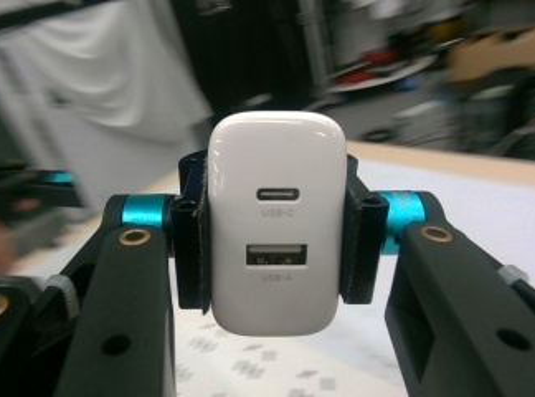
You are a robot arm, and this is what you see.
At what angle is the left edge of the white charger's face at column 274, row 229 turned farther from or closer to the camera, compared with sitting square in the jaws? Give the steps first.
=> Normal (right, down, forward): x=0.04, y=0.16, z=-0.99
Line between the fingertips: x=1.00, y=0.01, z=0.09
Result: 3° farther
